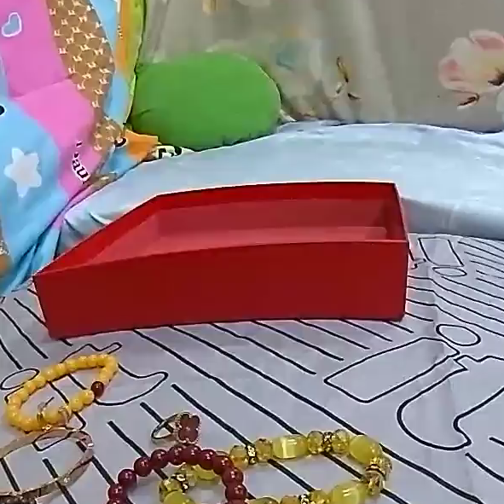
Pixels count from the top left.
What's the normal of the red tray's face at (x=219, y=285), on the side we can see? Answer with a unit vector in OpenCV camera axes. x=-0.19, y=0.32, z=-0.93
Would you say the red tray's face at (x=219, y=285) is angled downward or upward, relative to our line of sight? Down
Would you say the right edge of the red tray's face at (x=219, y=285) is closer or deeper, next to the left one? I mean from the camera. Closer
